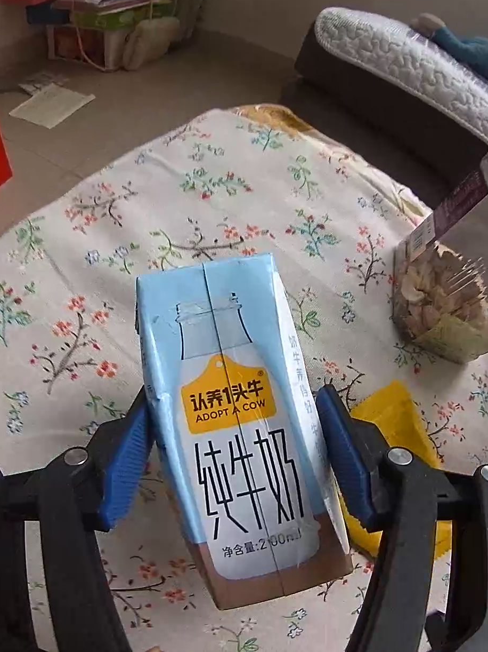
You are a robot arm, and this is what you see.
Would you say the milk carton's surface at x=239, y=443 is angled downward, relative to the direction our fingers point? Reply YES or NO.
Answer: NO
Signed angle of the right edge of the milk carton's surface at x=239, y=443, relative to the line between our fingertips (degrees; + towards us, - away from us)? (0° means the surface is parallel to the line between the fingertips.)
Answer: -2
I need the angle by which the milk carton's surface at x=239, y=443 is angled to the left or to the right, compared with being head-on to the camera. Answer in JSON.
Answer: {"direction": "right", "degrees": 3}
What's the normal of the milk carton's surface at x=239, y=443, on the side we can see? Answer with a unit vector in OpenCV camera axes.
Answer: (0.06, -0.31, -0.95)
